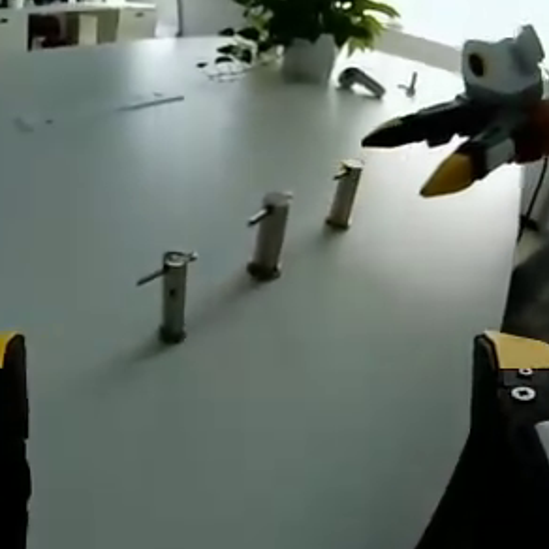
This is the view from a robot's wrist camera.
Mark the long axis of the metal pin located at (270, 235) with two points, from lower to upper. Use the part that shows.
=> (262, 280) and (277, 191)
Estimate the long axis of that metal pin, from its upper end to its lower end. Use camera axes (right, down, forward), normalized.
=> x=-0.14, y=0.75, z=0.65
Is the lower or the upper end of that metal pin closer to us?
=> Upper
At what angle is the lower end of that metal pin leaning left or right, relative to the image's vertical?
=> Left by 9 degrees
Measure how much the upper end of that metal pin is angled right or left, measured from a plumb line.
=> Left by 2 degrees
